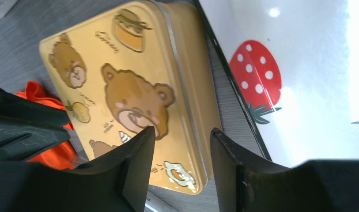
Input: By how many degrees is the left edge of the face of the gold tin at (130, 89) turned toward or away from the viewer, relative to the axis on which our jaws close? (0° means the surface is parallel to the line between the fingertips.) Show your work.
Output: Normal (right, down, forward): x=-0.50, y=0.42, z=-0.75
Line between the fingertips: x=1.00, y=0.00, z=-0.02
Result: 29° away
